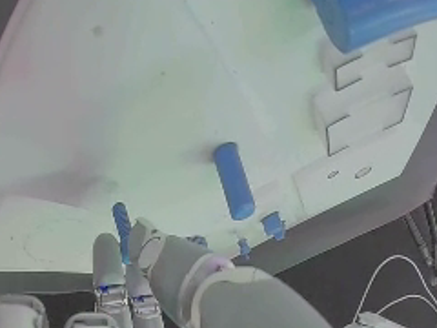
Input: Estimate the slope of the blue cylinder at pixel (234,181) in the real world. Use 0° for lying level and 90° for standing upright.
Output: 86°
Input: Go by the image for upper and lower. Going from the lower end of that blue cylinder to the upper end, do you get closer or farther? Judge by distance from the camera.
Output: farther
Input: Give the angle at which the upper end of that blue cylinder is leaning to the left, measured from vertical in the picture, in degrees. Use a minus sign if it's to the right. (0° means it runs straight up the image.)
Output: 18
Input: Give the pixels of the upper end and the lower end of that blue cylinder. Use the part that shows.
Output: (221,144) and (245,218)
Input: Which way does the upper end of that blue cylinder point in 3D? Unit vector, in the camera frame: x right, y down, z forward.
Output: (-0.31, -0.78, 0.55)
